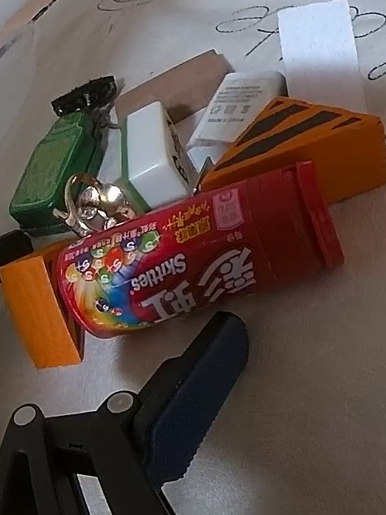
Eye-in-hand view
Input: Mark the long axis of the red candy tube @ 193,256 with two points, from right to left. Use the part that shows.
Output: 328,208 and 62,305
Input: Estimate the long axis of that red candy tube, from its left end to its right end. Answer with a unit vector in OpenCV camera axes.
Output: x=0.89, y=-0.32, z=-0.33
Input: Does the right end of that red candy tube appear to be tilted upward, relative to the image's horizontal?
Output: yes
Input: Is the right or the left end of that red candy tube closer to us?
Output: the right end
